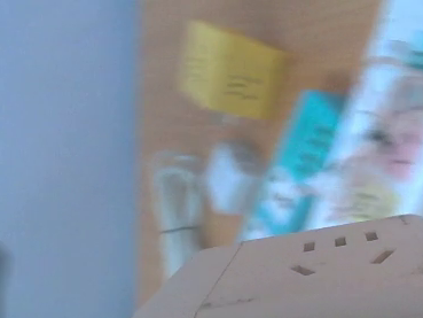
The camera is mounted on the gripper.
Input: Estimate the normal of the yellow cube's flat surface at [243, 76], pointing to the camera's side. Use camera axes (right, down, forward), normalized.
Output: (0.42, 0.36, -0.84)
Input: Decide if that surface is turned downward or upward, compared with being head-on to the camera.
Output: Down.
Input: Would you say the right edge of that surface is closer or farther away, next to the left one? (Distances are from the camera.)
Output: Farther away.
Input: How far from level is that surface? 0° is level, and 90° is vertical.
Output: 89 degrees.
